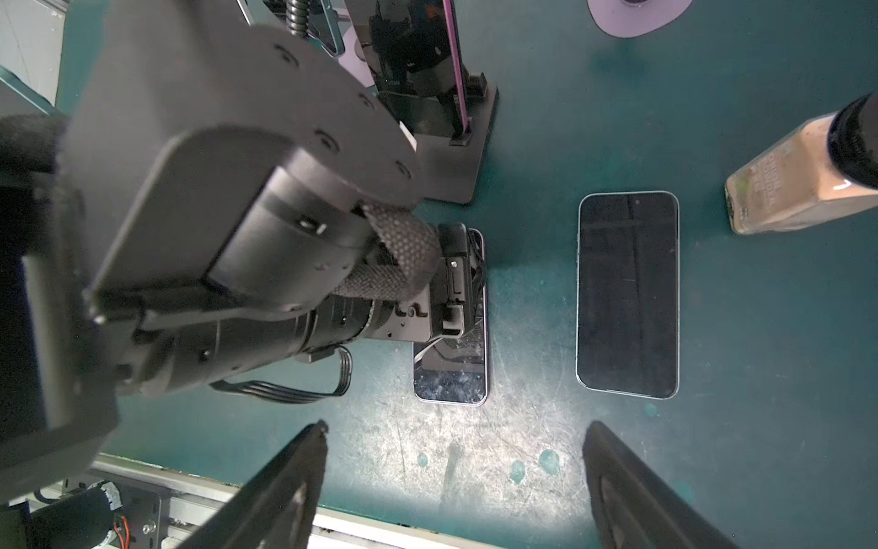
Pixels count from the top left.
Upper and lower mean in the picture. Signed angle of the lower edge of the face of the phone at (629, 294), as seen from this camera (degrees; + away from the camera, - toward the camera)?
0
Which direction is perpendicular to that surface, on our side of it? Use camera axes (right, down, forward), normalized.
x=-0.36, y=-0.06, z=-0.93
